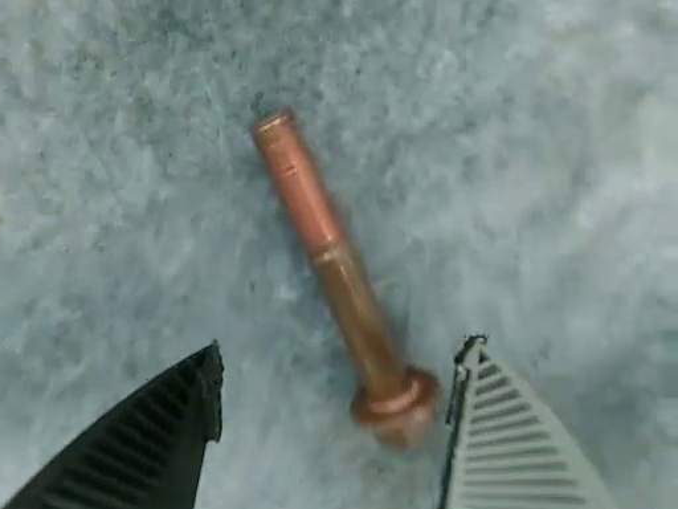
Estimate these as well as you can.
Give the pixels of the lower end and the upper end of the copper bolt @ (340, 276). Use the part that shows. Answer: (414, 443) and (268, 116)
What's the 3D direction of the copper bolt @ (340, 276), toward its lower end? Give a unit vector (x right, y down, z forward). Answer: (0.39, 0.89, 0.23)
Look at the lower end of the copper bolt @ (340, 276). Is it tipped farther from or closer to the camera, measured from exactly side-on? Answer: farther from the camera
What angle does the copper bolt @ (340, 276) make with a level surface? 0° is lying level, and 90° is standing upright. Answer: 4°
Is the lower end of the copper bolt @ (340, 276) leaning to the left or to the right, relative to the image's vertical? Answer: to the right
